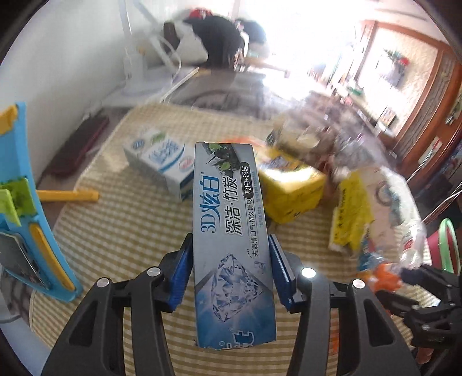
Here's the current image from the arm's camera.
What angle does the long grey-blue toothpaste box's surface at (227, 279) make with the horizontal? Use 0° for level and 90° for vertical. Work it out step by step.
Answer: Normal (right, down, forward): (0.17, -0.57, -0.80)
Up: (0.15, -0.60, -0.79)
Result: 2 degrees
